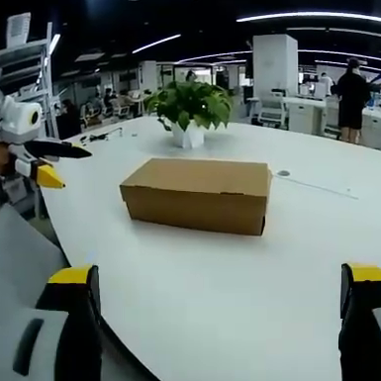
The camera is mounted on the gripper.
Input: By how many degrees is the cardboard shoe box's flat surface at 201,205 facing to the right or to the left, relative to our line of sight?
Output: To the left by 19°
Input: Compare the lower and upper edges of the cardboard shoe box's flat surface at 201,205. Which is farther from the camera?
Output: The lower edge
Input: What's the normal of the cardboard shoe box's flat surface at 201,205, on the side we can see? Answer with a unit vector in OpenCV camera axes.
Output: (-0.32, 0.51, -0.80)
